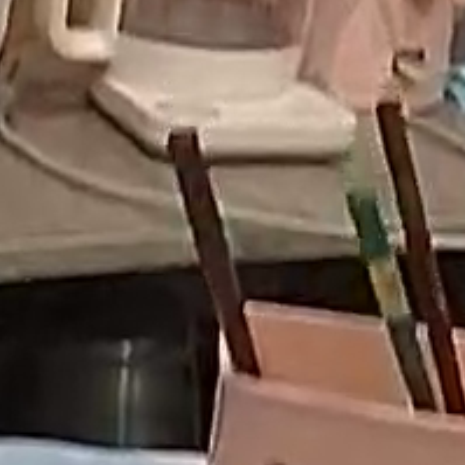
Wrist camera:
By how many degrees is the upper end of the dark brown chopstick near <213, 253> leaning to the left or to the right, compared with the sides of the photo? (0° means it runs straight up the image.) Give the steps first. Ends: upper <178, 128>; lower <248, 378>
Result: 16° left
